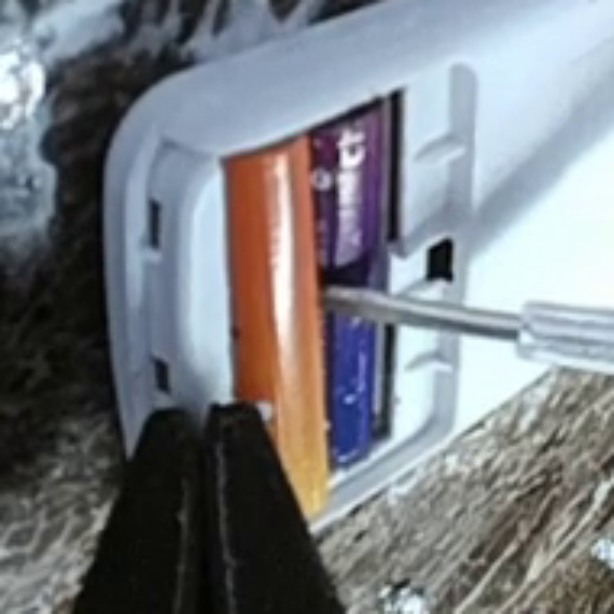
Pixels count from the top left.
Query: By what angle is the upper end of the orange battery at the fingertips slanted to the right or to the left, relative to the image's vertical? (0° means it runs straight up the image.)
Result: to the left by 8°
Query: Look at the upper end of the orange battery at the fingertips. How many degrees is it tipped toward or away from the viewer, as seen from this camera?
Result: toward the viewer by 34°
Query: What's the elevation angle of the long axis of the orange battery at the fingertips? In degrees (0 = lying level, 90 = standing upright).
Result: 6°
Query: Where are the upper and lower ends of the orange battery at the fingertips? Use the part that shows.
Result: (255, 143) and (309, 516)
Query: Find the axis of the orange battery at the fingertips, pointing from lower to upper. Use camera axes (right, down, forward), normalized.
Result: [-0.11, -0.84, -0.53]
